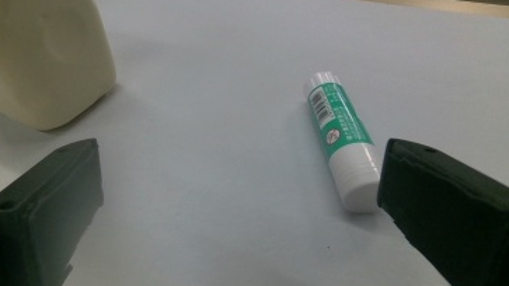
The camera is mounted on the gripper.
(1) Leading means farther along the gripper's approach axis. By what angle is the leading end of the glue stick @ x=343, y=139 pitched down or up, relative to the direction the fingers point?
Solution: Up by 25°.
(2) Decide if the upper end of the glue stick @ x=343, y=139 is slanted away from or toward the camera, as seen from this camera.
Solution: Away.
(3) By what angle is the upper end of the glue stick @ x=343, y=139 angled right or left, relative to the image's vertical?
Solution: Left by 23°.
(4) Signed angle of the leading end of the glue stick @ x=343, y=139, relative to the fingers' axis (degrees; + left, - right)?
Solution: -1
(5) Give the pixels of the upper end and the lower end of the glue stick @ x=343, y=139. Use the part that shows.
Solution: x=315, y=74 and x=373, y=211
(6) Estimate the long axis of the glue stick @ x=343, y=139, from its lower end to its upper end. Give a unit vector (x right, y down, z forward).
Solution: [-0.09, -0.71, 0.70]
